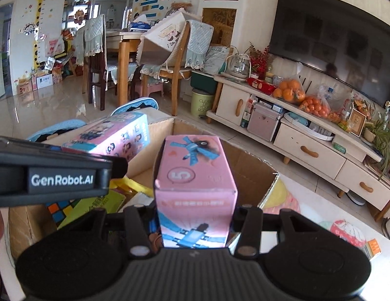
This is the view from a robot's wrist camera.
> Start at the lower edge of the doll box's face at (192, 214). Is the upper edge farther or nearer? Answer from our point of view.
nearer
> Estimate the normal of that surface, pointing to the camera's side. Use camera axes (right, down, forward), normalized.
x=0.00, y=0.42, z=-0.91
